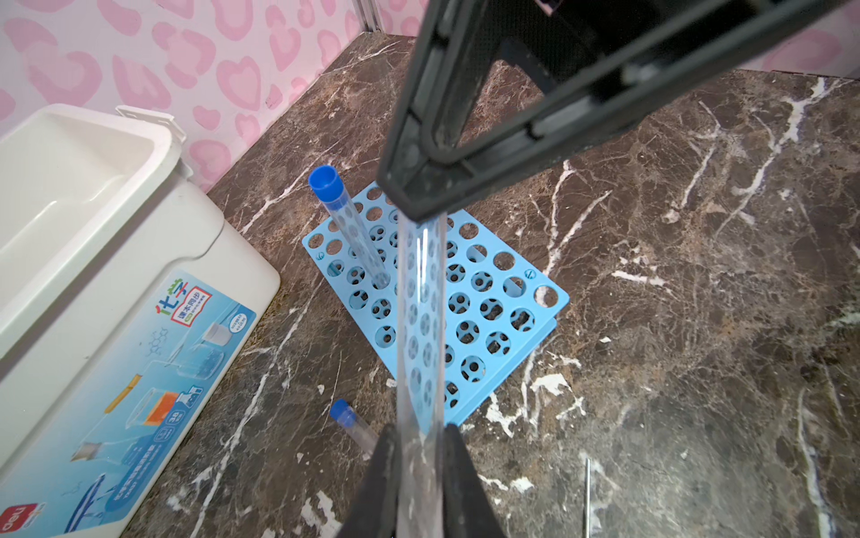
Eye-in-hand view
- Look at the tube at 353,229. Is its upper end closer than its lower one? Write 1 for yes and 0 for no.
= 1
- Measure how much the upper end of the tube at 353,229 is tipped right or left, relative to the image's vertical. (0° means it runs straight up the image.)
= Left by 31 degrees
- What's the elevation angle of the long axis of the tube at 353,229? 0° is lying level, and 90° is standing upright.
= 86 degrees
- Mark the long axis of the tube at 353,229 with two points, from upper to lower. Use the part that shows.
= 316,168 and 387,286
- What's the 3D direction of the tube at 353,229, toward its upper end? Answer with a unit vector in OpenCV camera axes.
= (-0.13, -0.45, -0.88)
